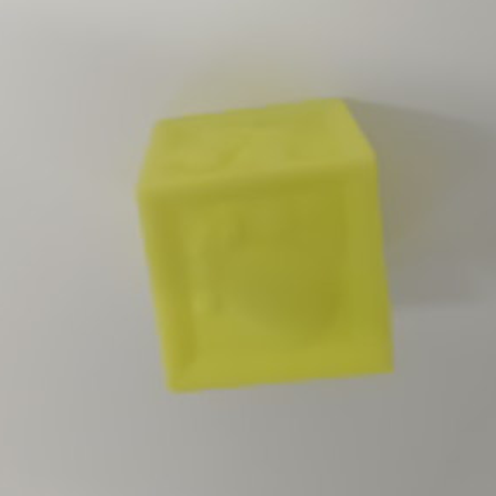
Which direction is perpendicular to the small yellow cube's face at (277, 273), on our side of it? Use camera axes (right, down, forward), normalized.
[-0.04, 0.39, -0.92]
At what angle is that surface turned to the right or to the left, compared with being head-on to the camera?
1° left
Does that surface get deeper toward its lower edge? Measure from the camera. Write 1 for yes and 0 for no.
1
